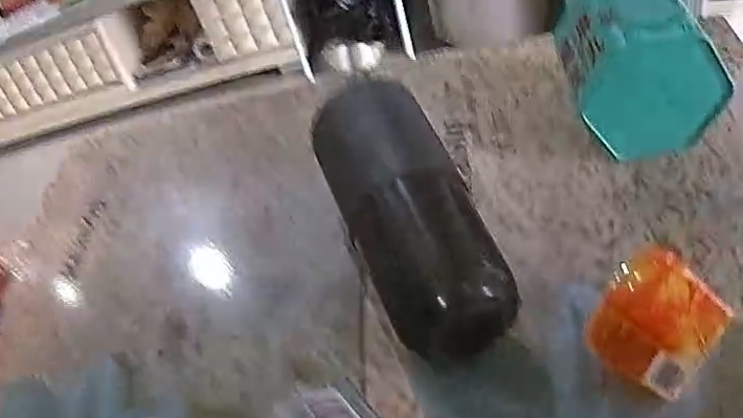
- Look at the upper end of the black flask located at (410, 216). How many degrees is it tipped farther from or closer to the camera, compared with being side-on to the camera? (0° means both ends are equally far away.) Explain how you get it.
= Ends: upper (343, 74); lower (478, 358)
Axis, lower to upper (right, down, forward): x=-0.33, y=-0.74, z=0.58
Result: 36° farther from the camera
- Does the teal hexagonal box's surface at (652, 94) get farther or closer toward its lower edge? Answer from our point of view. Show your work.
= Normal (right, down, forward): x=0.02, y=0.71, z=-0.70
Result: farther
